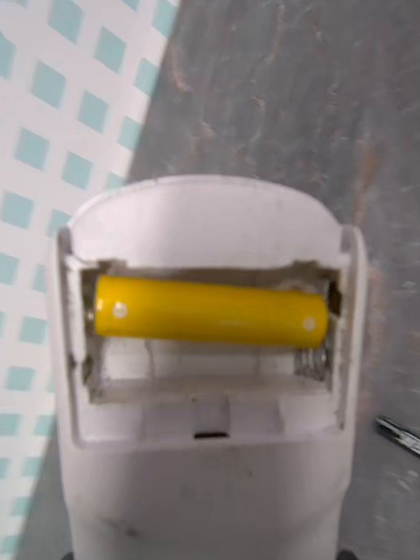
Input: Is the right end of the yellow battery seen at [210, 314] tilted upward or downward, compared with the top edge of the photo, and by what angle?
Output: Downward by 5°.
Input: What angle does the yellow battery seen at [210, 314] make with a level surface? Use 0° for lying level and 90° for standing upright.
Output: 53°.
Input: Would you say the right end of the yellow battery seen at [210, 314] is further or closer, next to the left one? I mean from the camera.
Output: Further.
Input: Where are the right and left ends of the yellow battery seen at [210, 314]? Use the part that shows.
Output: [327, 323] and [94, 305]
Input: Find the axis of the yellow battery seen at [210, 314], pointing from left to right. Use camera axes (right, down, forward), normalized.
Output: [0.98, 0.09, 0.15]
